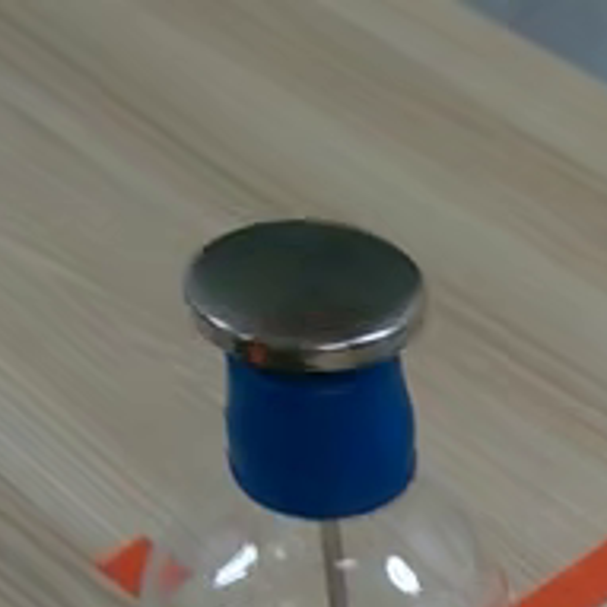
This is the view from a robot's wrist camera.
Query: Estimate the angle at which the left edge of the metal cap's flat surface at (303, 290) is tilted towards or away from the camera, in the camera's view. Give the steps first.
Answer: Normal (right, down, forward): [-0.04, -0.83, -0.56]
Result: 4° away
